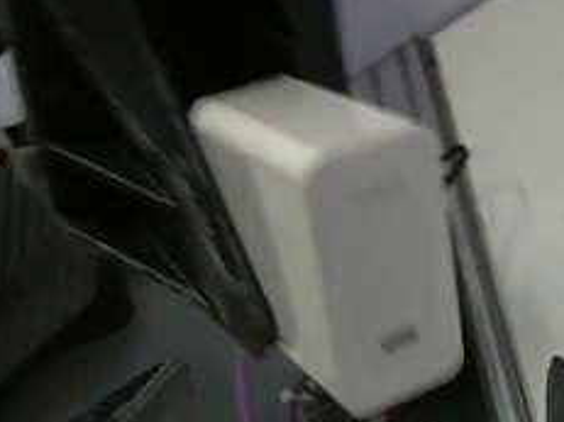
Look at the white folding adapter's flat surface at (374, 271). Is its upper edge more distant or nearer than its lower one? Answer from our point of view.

nearer

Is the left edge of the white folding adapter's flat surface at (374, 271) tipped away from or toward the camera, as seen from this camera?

toward the camera

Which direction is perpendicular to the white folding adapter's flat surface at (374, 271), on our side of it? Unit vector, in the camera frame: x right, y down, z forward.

(0.31, 0.32, -0.90)

